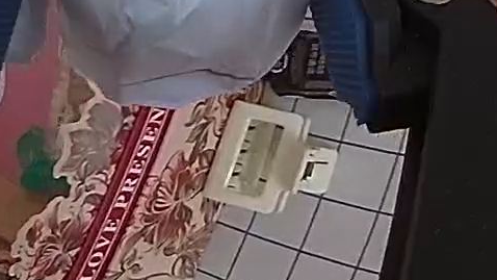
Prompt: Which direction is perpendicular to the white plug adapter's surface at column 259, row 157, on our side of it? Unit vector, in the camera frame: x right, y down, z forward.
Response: x=-0.20, y=-0.02, z=-0.98

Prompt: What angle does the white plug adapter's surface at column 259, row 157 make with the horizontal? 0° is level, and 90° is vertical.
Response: 17°

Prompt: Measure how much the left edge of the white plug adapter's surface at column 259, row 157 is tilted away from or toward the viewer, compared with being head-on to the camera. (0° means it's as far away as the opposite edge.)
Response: 10° away from the viewer

